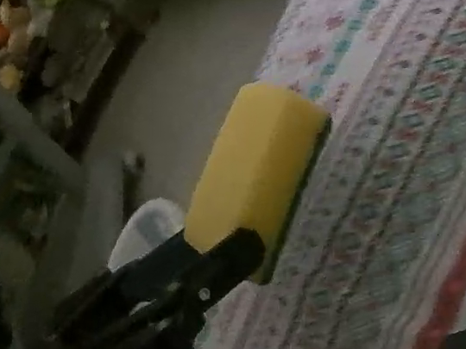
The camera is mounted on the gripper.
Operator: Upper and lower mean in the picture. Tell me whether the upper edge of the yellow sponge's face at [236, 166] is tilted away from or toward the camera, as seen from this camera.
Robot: away
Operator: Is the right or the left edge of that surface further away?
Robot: the left edge
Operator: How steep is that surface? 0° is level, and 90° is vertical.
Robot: 3°
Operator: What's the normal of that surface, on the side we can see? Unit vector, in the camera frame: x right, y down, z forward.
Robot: [-0.78, -0.34, -0.53]
